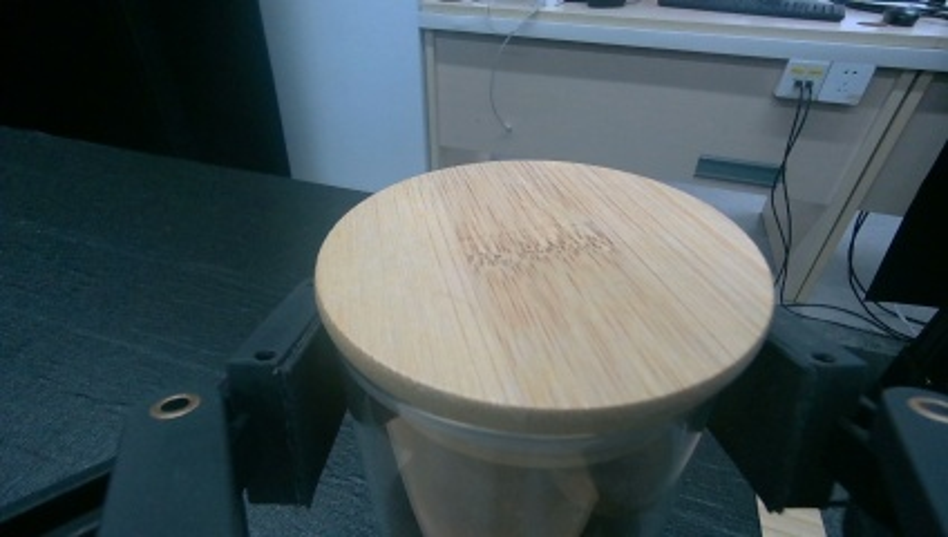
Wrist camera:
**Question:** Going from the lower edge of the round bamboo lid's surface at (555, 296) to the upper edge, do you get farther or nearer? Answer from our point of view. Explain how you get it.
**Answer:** Normal (right, down, forward): [0.01, -0.81, -0.59]
Result: Farther.

